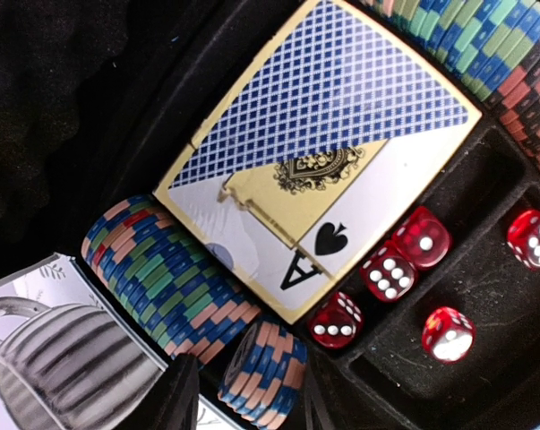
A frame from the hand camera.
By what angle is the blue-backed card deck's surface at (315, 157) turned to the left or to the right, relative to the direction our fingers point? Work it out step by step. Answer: Normal (right, down, forward): (-0.22, 0.15, -0.96)
Fingers: (-0.05, -0.44, 0.90)
Result: Left by 16°
